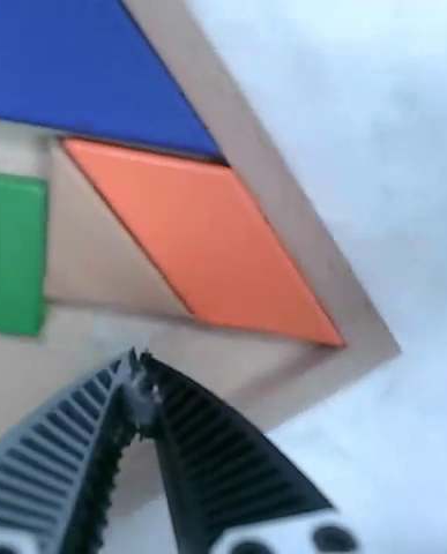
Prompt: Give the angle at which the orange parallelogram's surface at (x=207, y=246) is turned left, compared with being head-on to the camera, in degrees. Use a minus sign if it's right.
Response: -4

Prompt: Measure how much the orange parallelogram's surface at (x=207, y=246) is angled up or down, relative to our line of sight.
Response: Down by 19 degrees.

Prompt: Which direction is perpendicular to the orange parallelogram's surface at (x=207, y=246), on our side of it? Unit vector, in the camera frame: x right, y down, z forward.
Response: (0.09, 0.38, -0.92)

